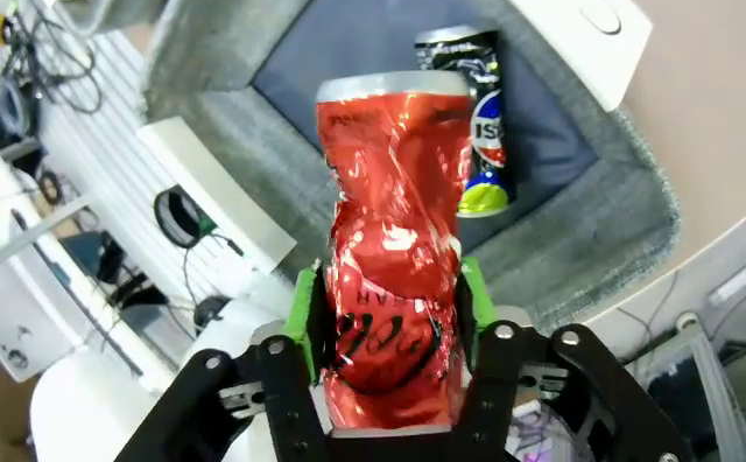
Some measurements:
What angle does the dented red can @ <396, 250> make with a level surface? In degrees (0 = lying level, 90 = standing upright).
20°.

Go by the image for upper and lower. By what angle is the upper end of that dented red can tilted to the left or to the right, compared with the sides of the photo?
To the right by 2°.

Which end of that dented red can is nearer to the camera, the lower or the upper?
The upper end.

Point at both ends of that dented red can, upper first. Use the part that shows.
<401, 70> and <387, 430>

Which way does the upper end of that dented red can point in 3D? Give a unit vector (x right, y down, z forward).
[0.03, -0.99, -0.15]

